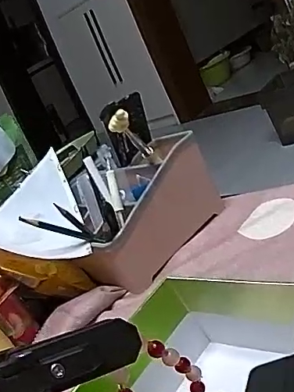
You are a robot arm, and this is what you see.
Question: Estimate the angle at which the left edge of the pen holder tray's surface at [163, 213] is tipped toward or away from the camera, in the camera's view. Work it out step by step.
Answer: Normal (right, down, forward): x=0.60, y=0.02, z=-0.80
Result: Toward the camera by 39°.

